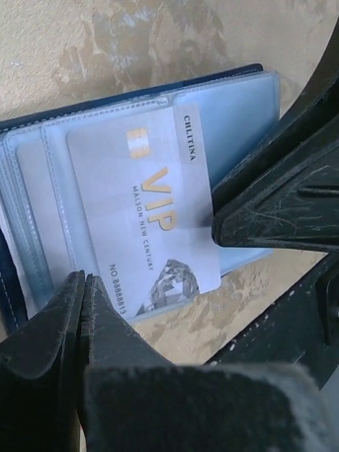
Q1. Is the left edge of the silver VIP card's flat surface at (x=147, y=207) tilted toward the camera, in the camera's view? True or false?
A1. True.

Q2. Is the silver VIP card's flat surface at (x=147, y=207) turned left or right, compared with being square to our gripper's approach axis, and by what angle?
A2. Right by 16 degrees.

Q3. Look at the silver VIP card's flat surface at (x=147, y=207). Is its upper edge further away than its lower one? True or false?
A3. False.

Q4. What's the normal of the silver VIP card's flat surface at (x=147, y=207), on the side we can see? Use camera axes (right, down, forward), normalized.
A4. [0.40, 0.27, -0.88]

